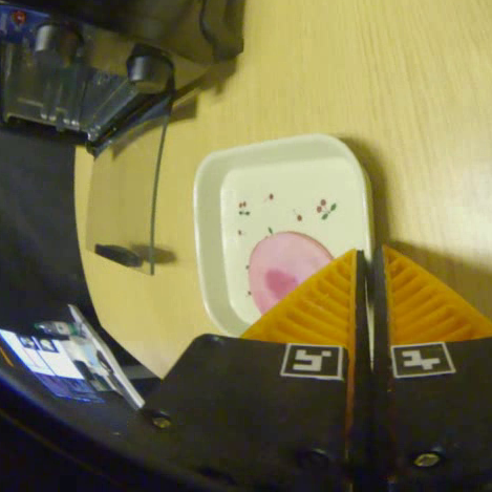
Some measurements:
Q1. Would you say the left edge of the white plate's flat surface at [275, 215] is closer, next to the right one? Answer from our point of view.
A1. No.

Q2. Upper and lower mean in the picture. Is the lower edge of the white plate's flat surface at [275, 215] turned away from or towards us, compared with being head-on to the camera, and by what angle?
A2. 2 degrees away.

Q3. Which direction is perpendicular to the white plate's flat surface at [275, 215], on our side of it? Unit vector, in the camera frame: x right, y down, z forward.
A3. (-0.77, 0.09, -0.63)

